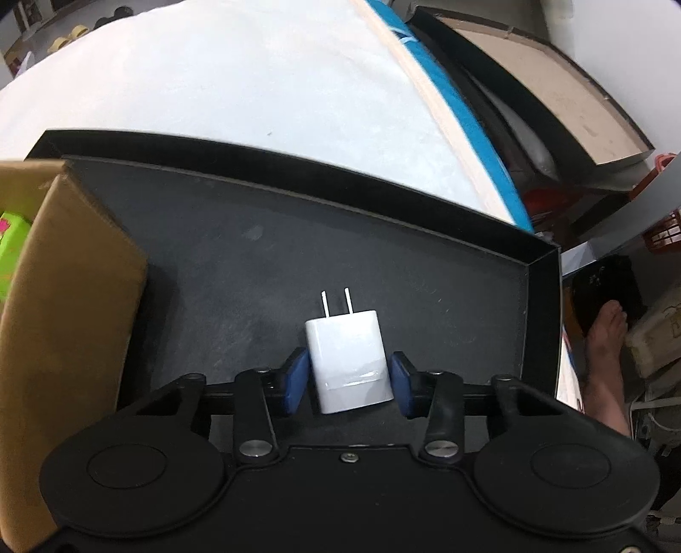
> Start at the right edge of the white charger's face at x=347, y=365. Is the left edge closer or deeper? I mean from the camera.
Closer.
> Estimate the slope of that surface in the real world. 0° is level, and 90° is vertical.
4 deg.
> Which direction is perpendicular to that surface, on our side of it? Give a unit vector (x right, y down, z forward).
x=0.12, y=-0.27, z=-0.96
